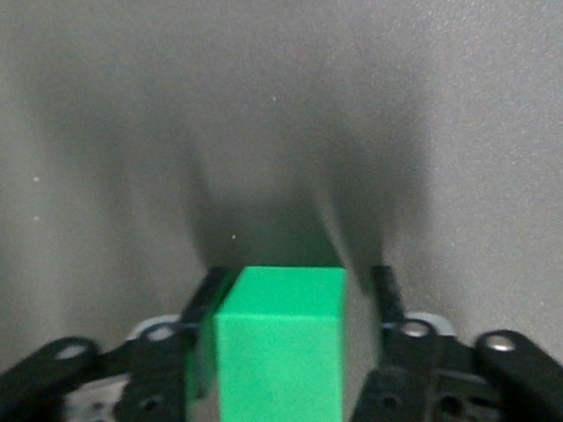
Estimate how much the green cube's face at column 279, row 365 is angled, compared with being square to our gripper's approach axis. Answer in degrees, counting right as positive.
-3
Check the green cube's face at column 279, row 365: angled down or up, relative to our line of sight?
Down
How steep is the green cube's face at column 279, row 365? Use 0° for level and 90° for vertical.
5°
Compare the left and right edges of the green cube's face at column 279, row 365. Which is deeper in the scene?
The left edge
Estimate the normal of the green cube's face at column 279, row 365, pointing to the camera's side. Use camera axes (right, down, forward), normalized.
[-0.16, 0.20, -0.97]
